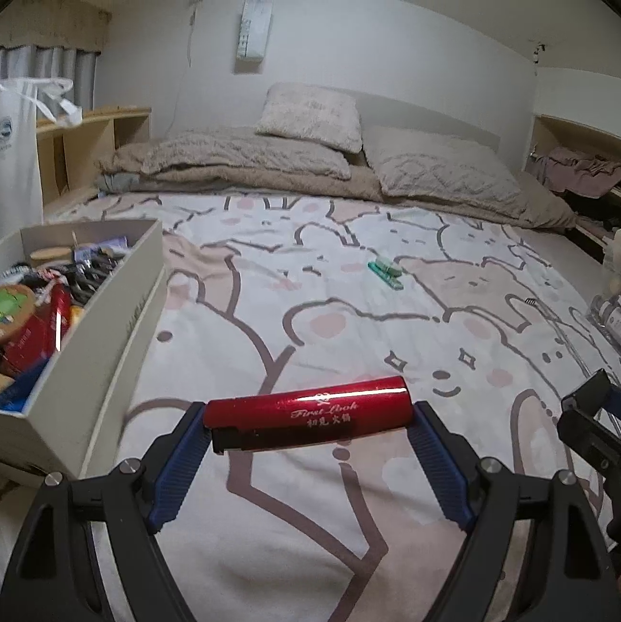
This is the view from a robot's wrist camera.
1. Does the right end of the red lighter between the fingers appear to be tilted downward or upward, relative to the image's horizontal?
Up.
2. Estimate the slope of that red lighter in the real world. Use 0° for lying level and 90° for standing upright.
8 deg.
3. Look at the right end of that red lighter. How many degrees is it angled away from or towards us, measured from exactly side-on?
1 deg away.
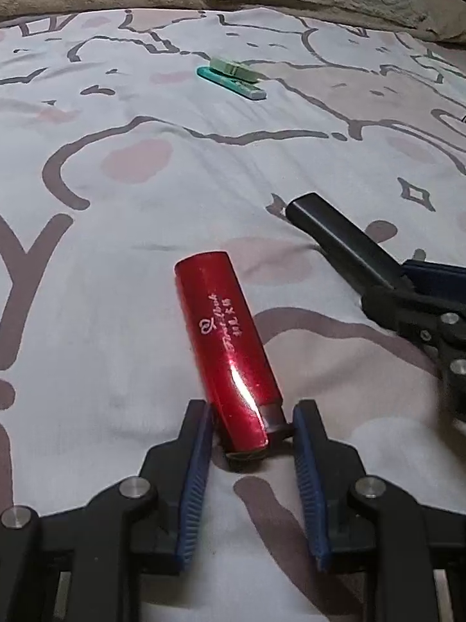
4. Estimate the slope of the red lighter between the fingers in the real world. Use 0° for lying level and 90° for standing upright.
0 deg.
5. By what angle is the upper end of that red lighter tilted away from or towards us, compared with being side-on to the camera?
32 deg away.
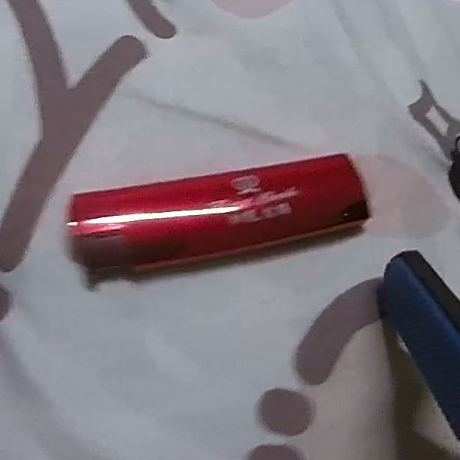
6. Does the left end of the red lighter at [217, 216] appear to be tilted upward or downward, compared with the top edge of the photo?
Down.
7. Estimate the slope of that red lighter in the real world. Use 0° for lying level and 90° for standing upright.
1 deg.
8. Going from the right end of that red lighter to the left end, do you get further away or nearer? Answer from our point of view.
Nearer.
